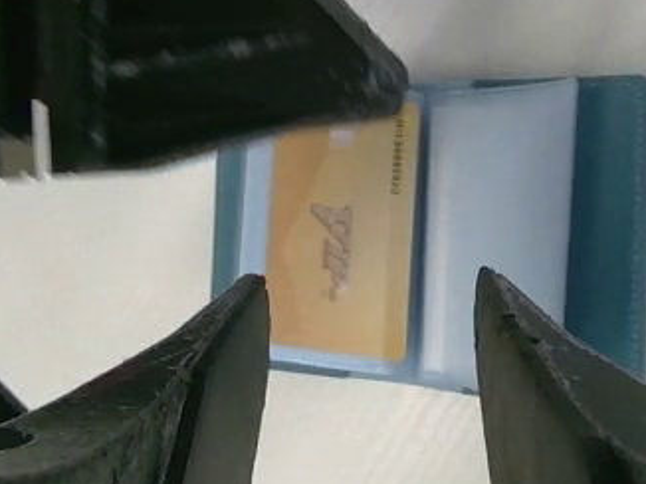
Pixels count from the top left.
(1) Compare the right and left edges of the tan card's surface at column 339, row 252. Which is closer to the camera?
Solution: right
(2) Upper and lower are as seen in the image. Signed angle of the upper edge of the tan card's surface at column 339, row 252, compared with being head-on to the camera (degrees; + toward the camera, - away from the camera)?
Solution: 0
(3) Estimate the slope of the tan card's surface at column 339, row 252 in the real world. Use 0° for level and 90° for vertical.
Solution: 3°
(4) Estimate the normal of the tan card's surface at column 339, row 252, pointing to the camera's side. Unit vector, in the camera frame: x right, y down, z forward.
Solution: [-0.45, -0.01, -0.89]
